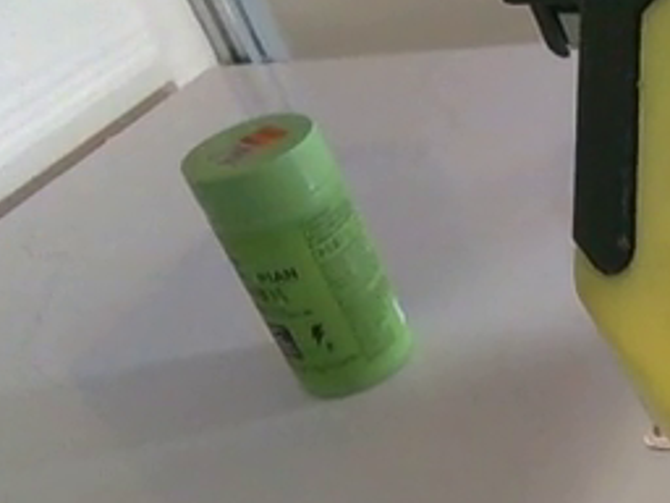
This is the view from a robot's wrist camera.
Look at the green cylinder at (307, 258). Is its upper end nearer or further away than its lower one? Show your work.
Ends: upper (243, 123); lower (369, 386)
Axis, lower to upper (right, down, forward): [-0.35, -0.82, -0.45]
Result: Nearer
